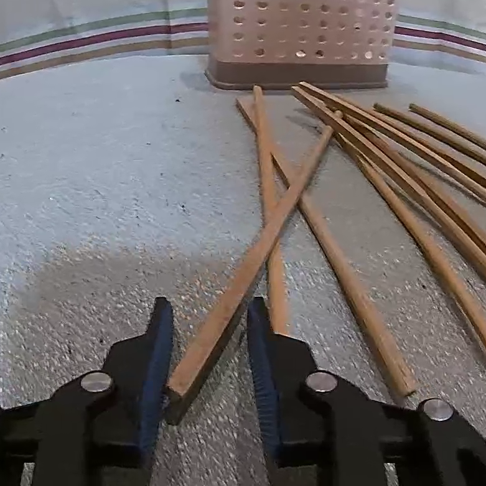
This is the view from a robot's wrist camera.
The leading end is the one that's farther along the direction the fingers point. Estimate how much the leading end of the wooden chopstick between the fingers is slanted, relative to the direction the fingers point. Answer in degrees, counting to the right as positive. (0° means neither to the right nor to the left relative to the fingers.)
29

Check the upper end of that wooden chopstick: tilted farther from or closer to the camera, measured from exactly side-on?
farther

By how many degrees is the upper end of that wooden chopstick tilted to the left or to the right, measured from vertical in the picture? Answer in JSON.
{"direction": "right", "degrees": 30}

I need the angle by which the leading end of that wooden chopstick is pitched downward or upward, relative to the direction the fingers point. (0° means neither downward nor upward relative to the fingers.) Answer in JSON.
{"direction": "up", "degrees": 23}

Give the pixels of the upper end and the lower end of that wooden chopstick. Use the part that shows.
column 329, row 126 and column 161, row 416

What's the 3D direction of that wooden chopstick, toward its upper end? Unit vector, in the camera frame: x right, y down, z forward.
[0.38, -0.60, 0.70]

